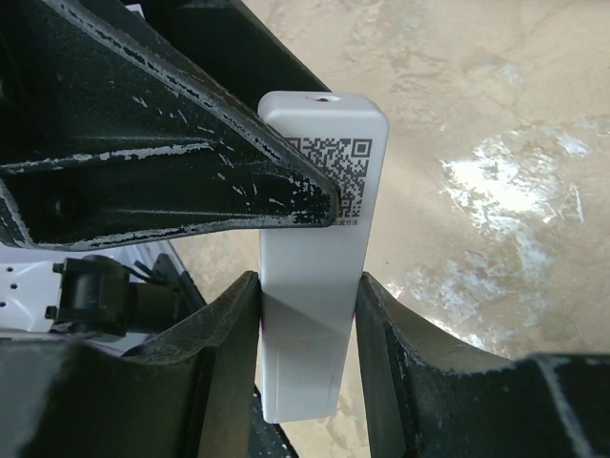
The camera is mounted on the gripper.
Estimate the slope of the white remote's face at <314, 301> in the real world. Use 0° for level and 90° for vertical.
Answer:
66°.
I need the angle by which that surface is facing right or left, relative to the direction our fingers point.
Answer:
Right by 5°.
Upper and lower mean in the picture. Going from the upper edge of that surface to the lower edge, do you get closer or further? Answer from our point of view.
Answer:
Further.
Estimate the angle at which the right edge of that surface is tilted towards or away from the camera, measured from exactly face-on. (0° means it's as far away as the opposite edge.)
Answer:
Away from the camera by 7°.
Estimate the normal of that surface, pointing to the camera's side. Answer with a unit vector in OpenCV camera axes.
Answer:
x=0.06, y=0.55, z=-0.83
